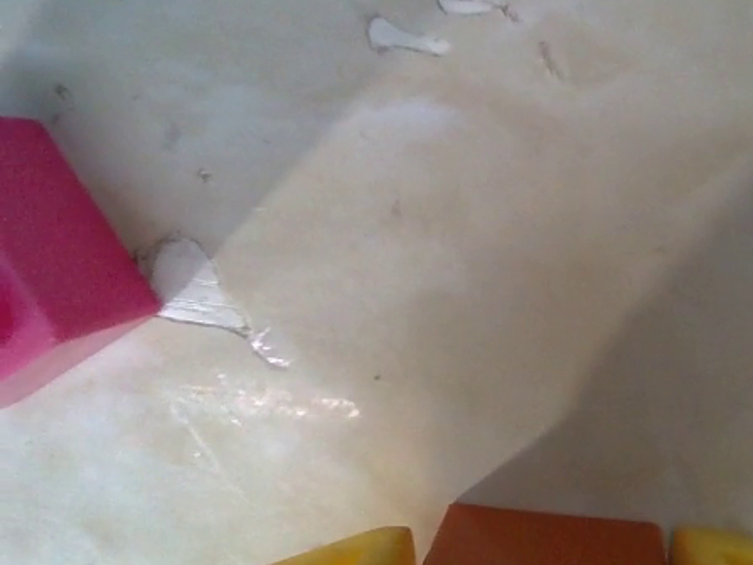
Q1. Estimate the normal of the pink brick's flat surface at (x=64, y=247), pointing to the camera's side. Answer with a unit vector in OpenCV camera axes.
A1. (0.73, -0.46, -0.51)

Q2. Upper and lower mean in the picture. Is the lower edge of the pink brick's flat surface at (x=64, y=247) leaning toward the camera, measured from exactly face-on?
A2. Yes.

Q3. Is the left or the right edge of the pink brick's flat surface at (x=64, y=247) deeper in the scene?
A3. Right.

